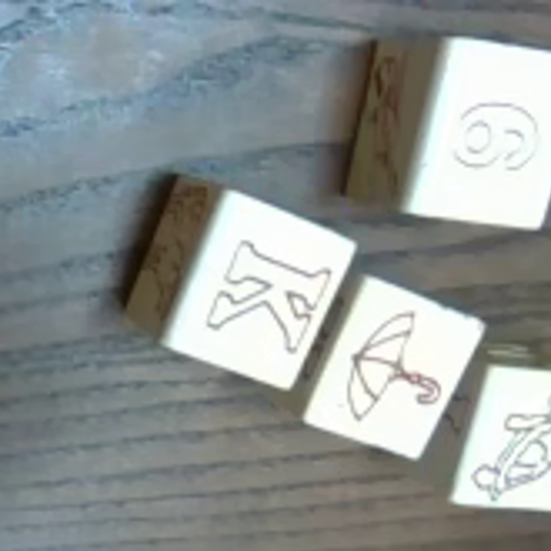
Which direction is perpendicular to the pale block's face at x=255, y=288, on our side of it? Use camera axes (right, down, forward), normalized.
x=0.38, y=0.16, z=-0.91
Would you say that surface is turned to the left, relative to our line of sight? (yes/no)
no
